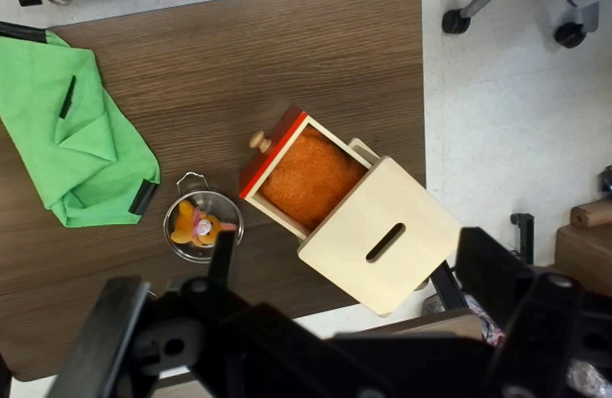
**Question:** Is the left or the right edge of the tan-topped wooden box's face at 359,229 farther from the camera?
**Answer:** Right.

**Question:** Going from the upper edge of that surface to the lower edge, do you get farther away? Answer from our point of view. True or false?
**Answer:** True.

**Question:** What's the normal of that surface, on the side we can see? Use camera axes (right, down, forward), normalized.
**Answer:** x=0.21, y=0.32, z=-0.93

